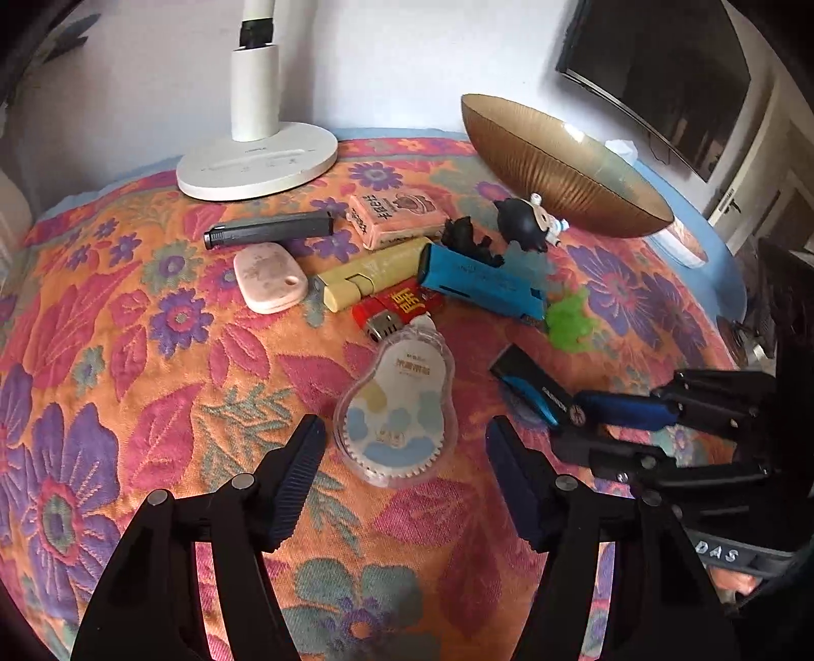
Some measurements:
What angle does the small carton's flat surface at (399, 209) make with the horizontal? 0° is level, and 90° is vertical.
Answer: 1°
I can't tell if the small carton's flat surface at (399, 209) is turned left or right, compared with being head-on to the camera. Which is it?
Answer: right
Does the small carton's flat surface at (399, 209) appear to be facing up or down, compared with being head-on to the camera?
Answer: up
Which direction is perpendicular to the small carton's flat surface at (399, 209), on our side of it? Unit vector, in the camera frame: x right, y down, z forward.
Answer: [0.20, -0.57, -0.80]
